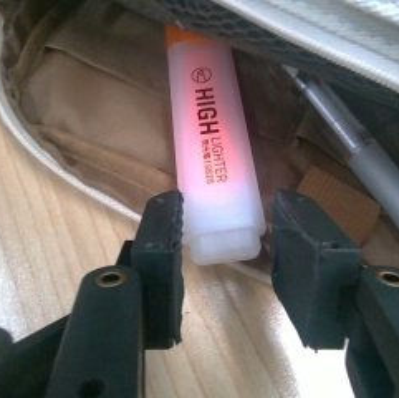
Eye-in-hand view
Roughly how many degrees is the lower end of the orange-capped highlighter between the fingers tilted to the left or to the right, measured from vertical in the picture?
right by 9 degrees

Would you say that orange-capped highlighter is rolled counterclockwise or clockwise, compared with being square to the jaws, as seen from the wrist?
CCW

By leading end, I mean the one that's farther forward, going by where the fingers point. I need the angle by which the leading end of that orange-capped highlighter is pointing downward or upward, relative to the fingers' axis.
up by 49 degrees

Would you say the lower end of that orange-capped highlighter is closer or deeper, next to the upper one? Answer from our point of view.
closer

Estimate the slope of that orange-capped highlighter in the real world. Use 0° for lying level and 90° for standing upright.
1 degree

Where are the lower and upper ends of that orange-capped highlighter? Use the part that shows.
x=232, y=260 and x=193, y=22

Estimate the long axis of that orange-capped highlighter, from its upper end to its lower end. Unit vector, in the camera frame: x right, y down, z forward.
[0.12, 0.91, -0.41]

